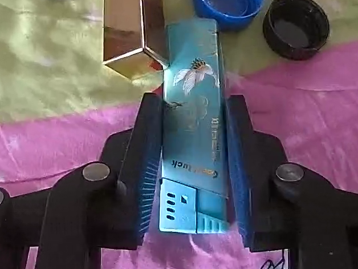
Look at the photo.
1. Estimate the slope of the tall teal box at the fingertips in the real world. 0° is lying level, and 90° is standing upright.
1 degree
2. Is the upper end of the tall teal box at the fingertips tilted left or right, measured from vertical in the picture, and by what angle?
0 degrees
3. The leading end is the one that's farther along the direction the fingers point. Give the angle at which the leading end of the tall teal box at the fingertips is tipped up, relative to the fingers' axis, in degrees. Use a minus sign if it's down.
38
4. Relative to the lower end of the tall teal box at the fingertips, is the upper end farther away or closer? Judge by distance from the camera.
farther away
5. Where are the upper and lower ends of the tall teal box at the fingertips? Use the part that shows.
x=196, y=19 and x=195, y=233
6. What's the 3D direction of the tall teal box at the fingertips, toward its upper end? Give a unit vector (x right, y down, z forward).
(0.03, -0.95, 0.30)
